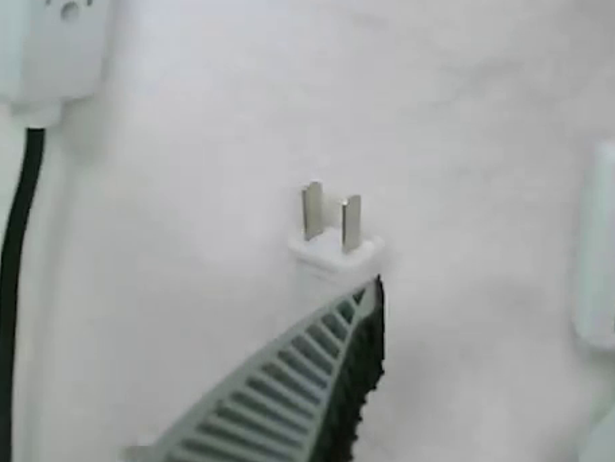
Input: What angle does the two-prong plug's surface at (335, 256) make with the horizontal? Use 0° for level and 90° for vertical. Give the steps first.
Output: Normal (right, down, forward): x=-0.23, y=0.31, z=-0.92
Up: x=-0.24, y=0.36, z=-0.90
Result: 3°
